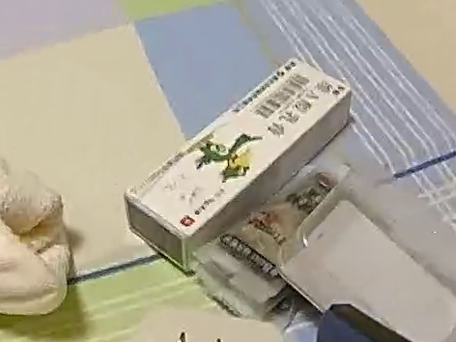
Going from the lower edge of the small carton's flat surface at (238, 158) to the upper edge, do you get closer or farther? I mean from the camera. farther
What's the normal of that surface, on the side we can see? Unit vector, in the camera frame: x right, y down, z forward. x=0.02, y=-0.68, z=-0.73
